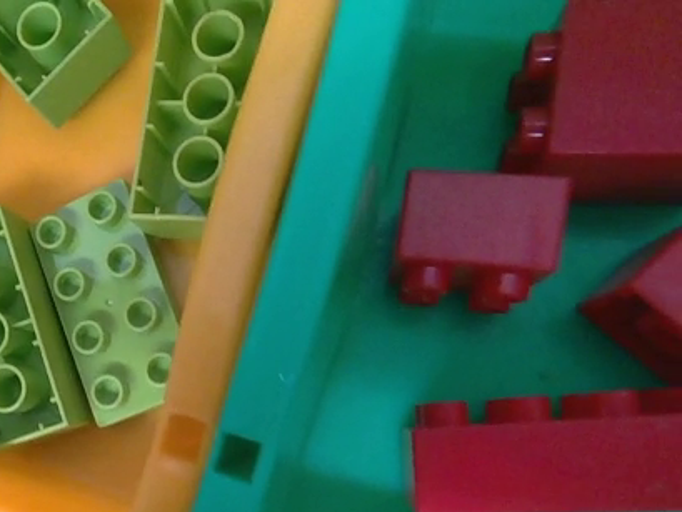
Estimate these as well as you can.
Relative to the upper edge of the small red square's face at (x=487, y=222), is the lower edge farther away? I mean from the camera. No
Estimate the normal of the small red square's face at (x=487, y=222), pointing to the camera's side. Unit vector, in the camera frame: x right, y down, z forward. (-0.06, -0.20, -0.98)
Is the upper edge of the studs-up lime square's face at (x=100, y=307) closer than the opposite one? No
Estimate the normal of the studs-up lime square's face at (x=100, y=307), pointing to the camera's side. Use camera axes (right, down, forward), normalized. (0.03, -0.26, -0.97)
